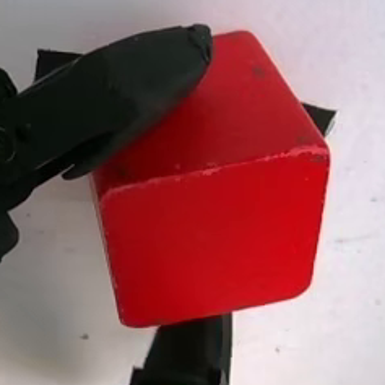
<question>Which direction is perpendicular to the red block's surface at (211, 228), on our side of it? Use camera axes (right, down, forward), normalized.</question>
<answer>(0.27, 0.57, -0.78)</answer>
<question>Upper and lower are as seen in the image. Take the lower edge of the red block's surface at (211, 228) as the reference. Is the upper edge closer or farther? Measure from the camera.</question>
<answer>closer</answer>
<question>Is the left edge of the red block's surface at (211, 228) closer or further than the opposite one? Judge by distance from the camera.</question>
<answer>closer</answer>
